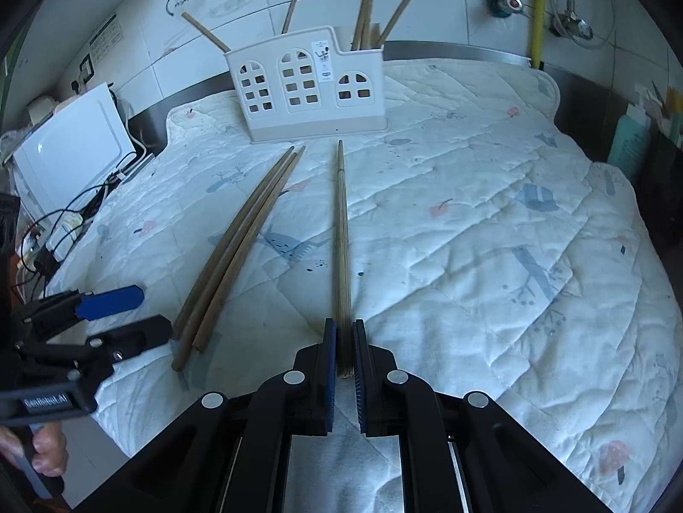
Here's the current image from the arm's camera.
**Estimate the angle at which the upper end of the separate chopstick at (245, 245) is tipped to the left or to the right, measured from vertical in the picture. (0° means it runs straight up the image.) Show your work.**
Ends: upper (304, 146); lower (197, 349)
Result: To the right by 28 deg

